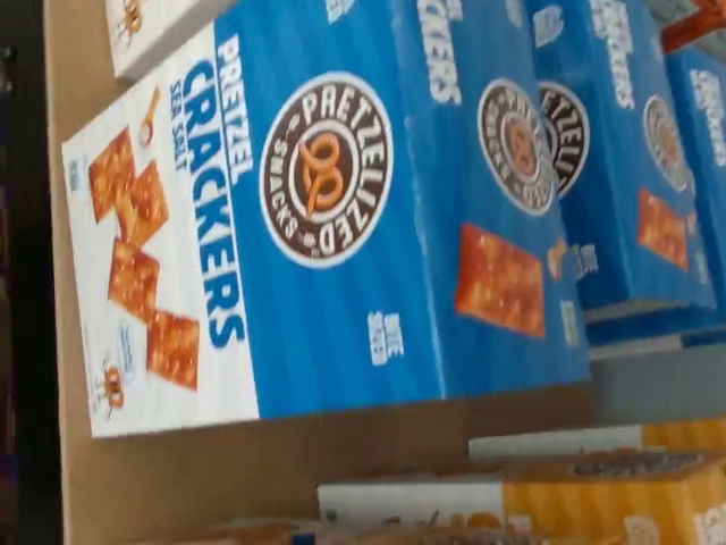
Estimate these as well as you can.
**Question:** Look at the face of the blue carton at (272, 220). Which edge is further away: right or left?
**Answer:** left

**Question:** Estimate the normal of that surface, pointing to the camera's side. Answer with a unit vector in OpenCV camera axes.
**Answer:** x=-0.70, y=-0.04, z=-0.72

